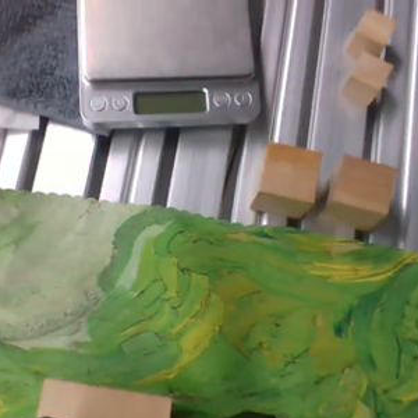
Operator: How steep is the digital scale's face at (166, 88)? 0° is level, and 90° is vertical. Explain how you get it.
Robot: Normal (right, down, forward): [0.14, -0.16, -0.98]
Up: [0.12, -0.33, -0.94]
Result: 10°
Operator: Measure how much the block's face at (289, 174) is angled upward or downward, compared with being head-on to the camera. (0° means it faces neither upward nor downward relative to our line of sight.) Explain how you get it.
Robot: Normal (right, down, forward): [0.07, -0.29, -0.95]
Result: 20° up
